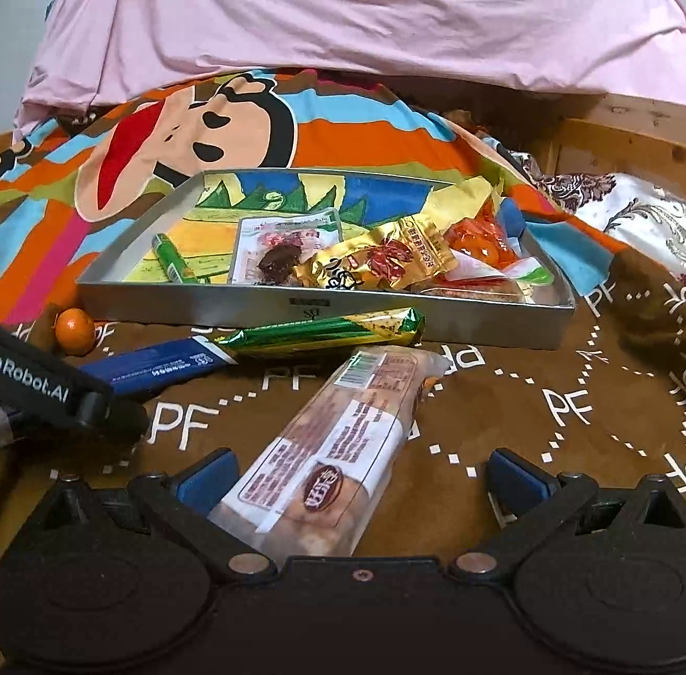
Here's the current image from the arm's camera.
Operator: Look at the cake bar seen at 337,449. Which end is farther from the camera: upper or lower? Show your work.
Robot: Ends: lower 262,559; upper 412,336
Axis, upper to lower (right, down, forward): [-0.40, 0.39, -0.83]
Result: Upper
